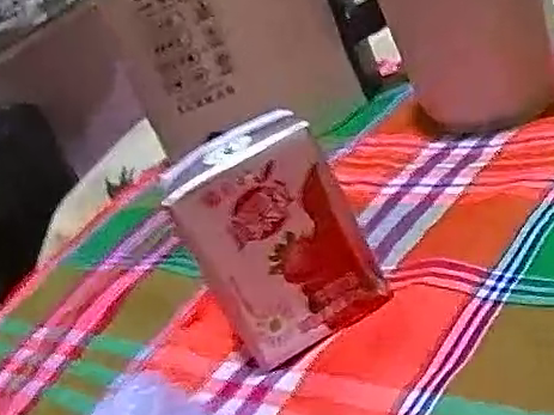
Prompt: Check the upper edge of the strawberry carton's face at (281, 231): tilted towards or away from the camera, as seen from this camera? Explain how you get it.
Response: Normal (right, down, forward): [0.21, 0.33, -0.92]
Result: Towards the camera.

